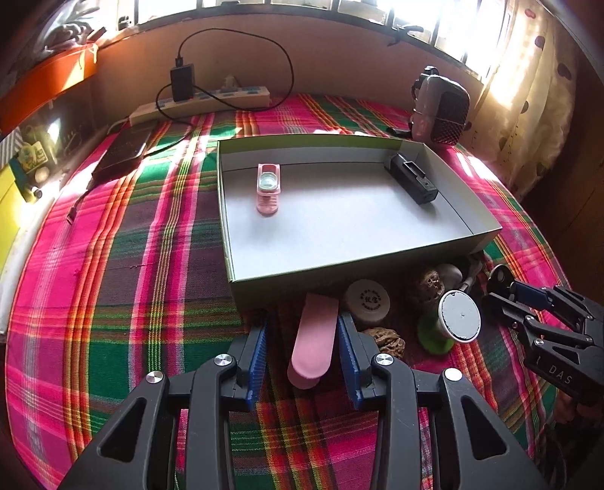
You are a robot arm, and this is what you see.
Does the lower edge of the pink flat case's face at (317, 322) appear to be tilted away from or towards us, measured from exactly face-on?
towards
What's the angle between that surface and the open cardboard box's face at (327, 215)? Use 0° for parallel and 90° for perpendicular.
8 degrees
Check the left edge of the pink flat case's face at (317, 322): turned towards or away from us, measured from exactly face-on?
towards
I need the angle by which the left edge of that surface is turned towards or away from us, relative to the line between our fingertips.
towards by 7 degrees
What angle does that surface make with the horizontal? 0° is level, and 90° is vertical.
8 degrees
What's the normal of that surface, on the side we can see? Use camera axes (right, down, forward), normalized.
(0.13, -0.72, -0.68)
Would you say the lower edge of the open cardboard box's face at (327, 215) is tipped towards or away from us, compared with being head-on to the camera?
towards
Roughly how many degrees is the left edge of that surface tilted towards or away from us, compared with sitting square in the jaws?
towards by 6 degrees
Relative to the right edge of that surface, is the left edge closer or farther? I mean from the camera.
closer
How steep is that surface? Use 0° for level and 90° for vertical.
1 degree
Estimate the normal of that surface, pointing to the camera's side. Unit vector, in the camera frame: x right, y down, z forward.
(0.12, -0.62, -0.78)
